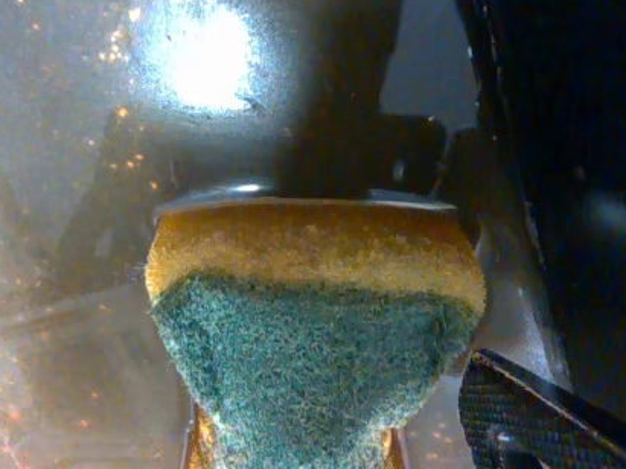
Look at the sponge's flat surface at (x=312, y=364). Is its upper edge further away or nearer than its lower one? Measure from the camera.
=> Nearer
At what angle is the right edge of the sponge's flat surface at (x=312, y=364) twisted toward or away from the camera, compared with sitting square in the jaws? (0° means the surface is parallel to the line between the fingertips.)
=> 5 deg toward the camera
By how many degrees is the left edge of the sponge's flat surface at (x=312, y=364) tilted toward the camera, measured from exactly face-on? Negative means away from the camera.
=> 4
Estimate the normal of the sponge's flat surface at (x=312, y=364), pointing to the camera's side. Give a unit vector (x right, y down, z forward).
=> (0.07, 0.41, -0.91)
